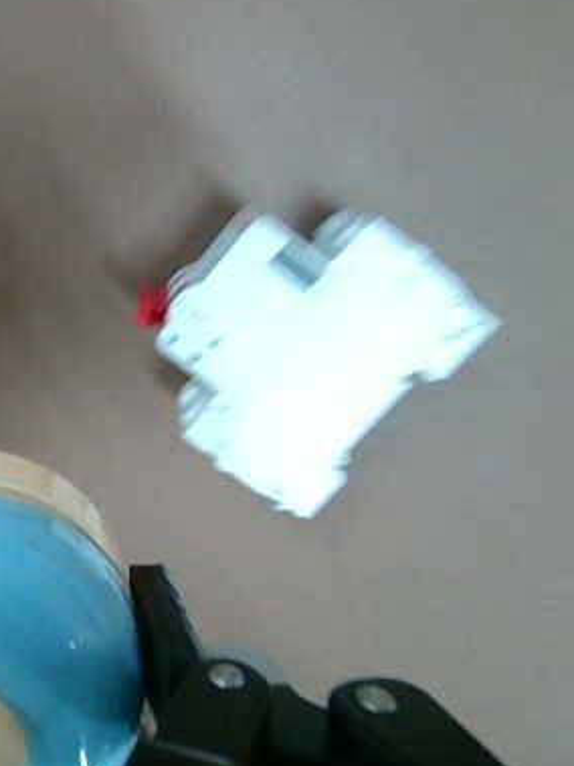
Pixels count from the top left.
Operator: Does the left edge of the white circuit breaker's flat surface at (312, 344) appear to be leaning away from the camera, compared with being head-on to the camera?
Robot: no
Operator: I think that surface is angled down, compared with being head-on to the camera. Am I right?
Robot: yes
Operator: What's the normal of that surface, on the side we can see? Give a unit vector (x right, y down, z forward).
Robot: (0.15, 0.29, -0.94)
